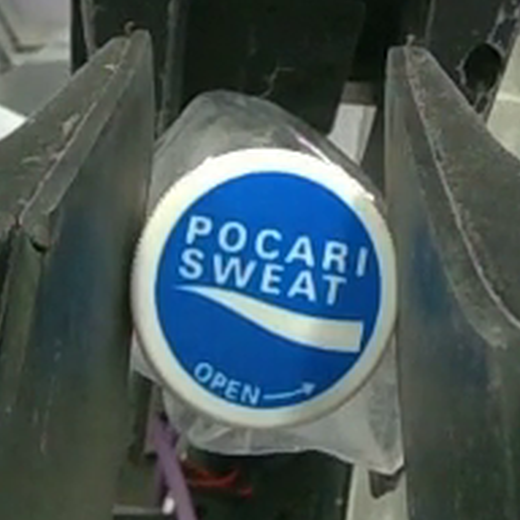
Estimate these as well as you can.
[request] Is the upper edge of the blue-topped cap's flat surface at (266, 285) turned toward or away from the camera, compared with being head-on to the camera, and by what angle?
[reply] toward by 19 degrees
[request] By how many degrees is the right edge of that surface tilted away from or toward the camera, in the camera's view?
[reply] toward by 1 degree
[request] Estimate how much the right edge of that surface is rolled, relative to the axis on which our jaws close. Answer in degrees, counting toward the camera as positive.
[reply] -2
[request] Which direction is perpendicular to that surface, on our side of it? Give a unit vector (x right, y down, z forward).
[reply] [-0.02, 0.30, -0.95]
